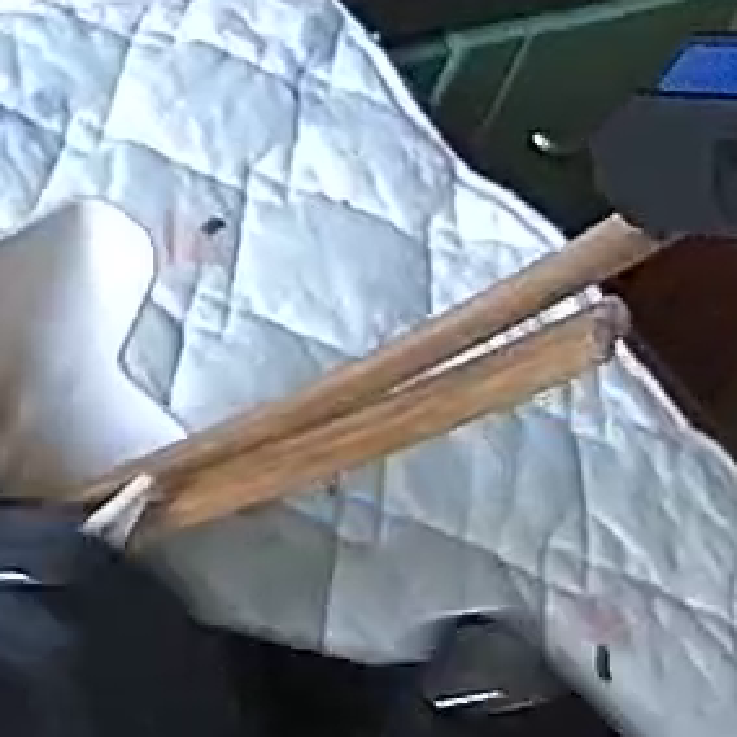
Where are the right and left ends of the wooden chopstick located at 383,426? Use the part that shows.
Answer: 626,319 and 133,518
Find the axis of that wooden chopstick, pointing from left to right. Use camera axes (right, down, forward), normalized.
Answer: x=0.68, y=-0.28, z=-0.68
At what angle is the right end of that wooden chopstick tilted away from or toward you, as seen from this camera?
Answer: Toward by 44°
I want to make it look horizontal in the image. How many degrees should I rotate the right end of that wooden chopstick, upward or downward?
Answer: Turn it down by 22°
